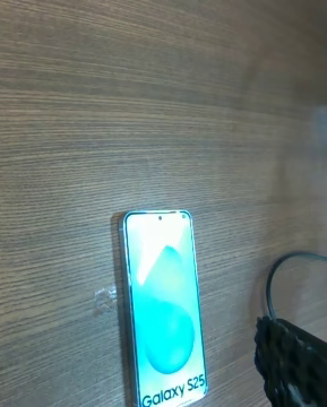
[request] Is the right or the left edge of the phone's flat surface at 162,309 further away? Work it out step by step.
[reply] Normal (right, down, forward): (0.67, -0.14, -0.73)
Result: The right edge.
